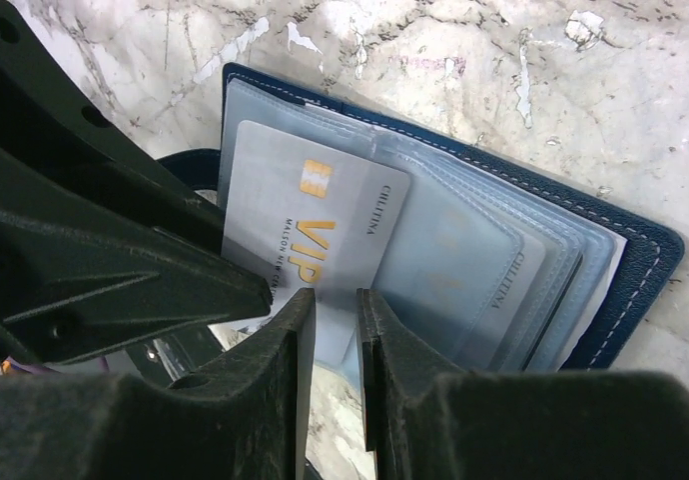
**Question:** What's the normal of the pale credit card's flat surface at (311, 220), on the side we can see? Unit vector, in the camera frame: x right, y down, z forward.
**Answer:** x=-0.21, y=0.43, z=-0.88

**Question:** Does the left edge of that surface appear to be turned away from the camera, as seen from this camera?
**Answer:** yes

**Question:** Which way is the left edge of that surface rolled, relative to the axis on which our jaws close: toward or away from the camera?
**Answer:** away

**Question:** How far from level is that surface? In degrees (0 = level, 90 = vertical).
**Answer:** 32°

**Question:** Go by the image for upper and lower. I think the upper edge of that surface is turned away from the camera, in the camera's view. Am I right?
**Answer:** no

